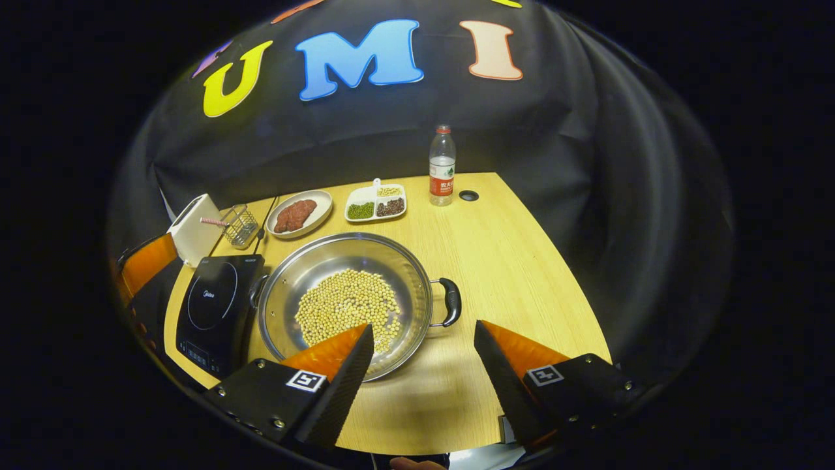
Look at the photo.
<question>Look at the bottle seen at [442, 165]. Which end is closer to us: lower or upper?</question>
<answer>upper</answer>
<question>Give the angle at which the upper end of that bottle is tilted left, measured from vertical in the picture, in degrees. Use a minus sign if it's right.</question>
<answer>-3</answer>
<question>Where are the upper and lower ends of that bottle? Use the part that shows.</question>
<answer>[443, 124] and [439, 205]</answer>
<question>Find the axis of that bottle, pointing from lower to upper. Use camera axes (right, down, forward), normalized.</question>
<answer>(0.00, -0.83, -0.56)</answer>
